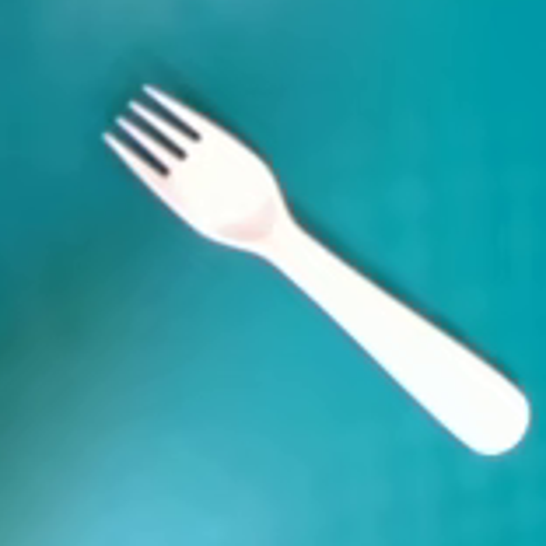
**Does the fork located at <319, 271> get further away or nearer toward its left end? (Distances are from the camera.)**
nearer

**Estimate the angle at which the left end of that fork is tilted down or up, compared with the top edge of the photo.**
up by 40 degrees

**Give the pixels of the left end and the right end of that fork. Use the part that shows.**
<125, 109> and <520, 439>

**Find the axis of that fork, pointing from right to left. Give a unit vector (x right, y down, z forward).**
x=-0.72, y=-0.59, z=-0.37

